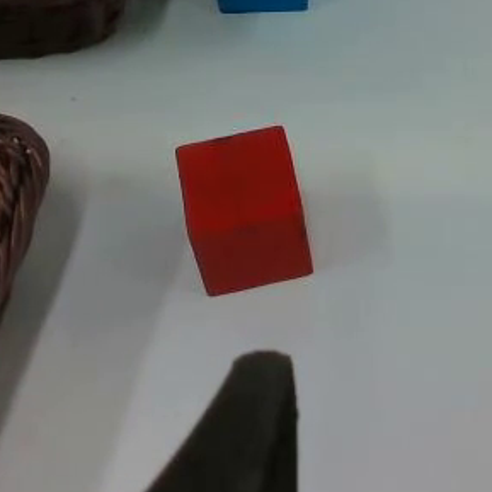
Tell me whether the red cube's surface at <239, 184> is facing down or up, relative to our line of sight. Up.
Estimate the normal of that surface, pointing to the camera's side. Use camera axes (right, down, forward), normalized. [-0.13, -0.54, -0.83]
